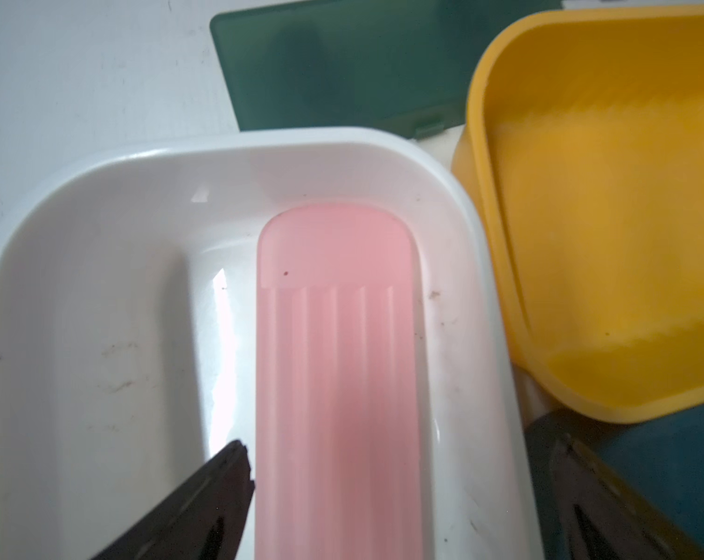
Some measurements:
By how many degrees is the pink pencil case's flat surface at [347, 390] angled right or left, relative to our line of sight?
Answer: right by 2°
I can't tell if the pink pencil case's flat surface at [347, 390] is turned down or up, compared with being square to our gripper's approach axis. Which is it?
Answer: up
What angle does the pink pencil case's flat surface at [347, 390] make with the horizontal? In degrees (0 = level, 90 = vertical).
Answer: 3°
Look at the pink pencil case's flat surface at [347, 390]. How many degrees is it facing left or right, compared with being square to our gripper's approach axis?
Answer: right by 13°
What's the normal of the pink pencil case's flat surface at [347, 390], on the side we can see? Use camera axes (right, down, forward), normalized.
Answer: (0.04, -0.09, -1.00)
